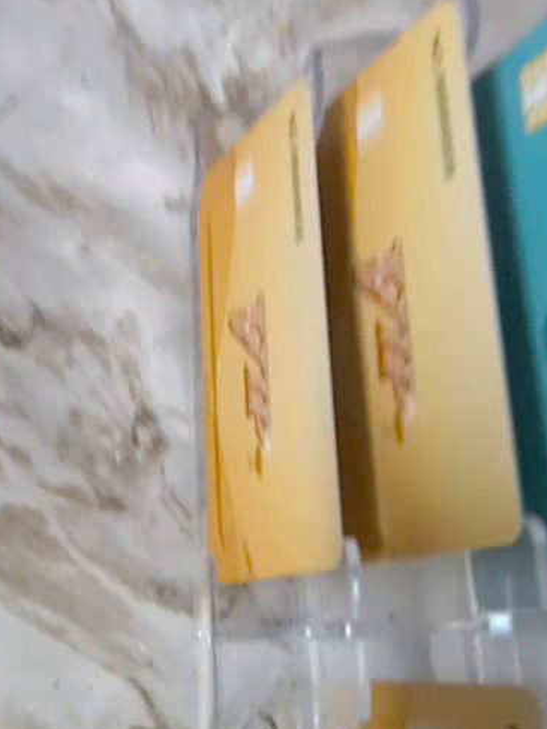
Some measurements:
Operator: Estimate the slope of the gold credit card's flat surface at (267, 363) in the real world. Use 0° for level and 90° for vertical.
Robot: 62 degrees
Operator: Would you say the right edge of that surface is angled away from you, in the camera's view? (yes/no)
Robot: no
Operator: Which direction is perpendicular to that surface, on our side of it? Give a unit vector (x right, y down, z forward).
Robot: (-0.89, -0.05, -0.45)
